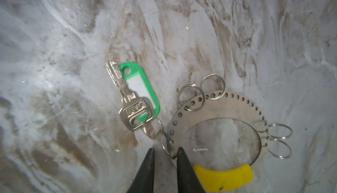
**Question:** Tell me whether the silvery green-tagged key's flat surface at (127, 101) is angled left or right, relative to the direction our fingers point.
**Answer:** right

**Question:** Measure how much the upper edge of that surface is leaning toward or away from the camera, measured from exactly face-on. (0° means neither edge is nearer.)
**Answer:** toward by 6°

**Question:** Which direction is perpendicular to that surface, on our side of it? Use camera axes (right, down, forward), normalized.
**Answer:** (0.25, 0.07, -0.96)

